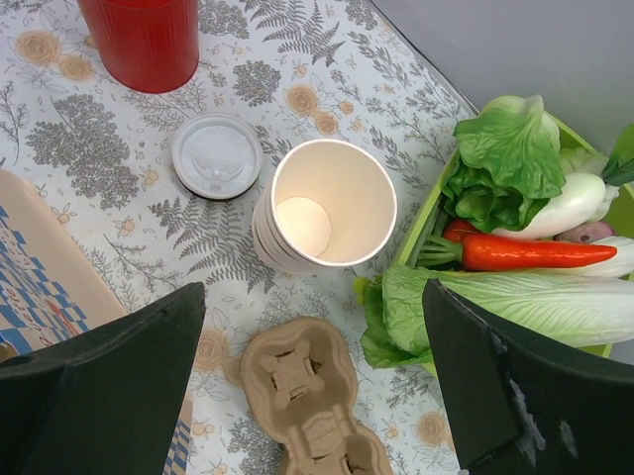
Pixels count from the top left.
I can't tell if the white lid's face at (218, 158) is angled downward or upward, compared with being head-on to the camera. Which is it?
Up
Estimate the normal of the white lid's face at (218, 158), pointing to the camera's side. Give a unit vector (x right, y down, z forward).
x=0.31, y=-0.17, z=-0.94
